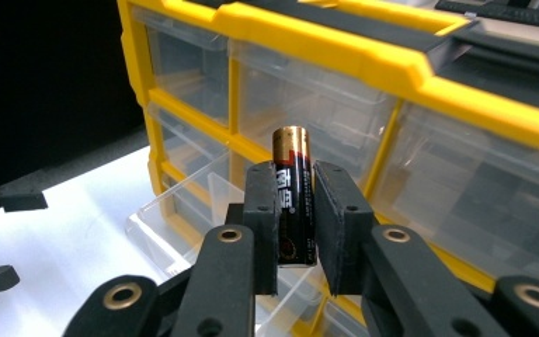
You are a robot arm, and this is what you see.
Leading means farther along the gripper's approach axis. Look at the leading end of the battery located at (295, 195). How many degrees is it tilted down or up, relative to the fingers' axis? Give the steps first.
Ends: upper (291, 126); lower (299, 266)
Axis, lower to upper (right, down, forward): x=-0.03, y=-0.95, z=0.30
Fingers: x=-0.01, y=-0.31, z=0.95
Result: 54° up

